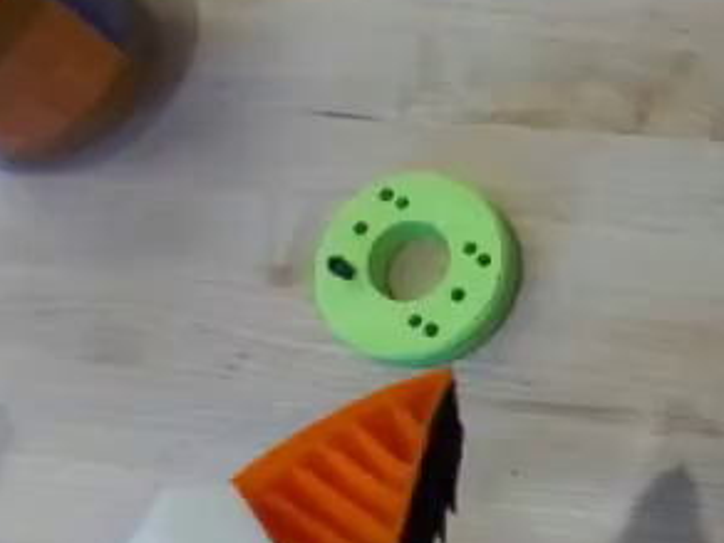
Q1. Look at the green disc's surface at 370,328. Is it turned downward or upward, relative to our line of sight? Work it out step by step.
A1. Normal (right, down, forward): [-0.41, -0.31, -0.86]
Result: Upward

